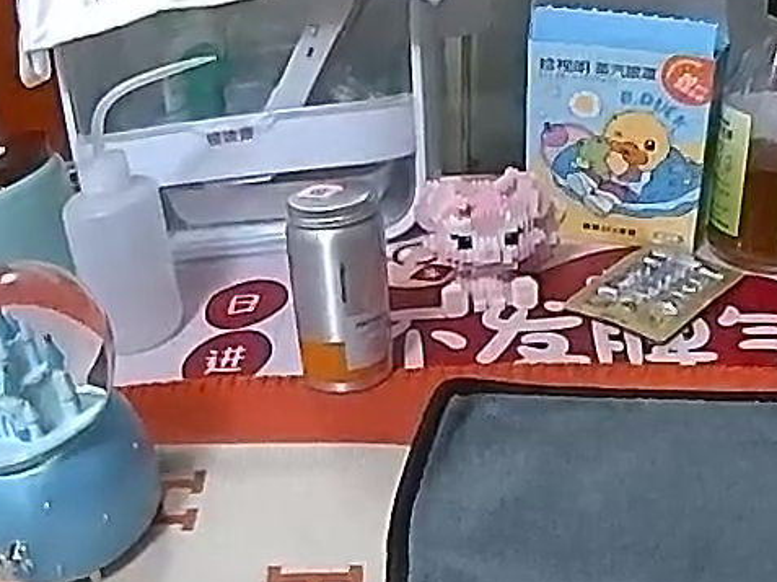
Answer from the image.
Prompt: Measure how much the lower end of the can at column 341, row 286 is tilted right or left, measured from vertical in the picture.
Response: 5° right

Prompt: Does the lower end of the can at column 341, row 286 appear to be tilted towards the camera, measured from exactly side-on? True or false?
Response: False

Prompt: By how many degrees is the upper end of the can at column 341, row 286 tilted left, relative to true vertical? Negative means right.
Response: -1

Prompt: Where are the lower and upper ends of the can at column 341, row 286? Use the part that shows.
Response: column 351, row 390 and column 332, row 182

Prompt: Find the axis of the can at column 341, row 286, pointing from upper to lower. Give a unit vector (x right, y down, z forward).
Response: x=0.08, y=0.92, z=0.38

